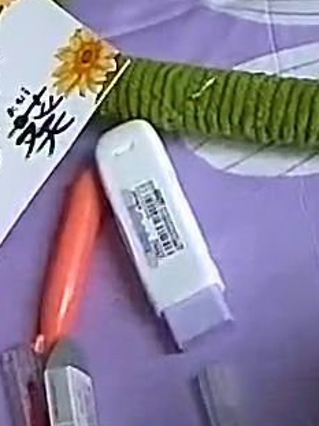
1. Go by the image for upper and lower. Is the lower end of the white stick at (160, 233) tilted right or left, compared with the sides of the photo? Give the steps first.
Ends: lower (206, 339); upper (120, 125)
Result: Right
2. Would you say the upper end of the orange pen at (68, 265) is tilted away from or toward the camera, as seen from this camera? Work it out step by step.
Ends: upper (94, 169); lower (45, 361)
Axis, lower to upper (right, down, forward): (0.28, -0.92, 0.27)
Result: Away
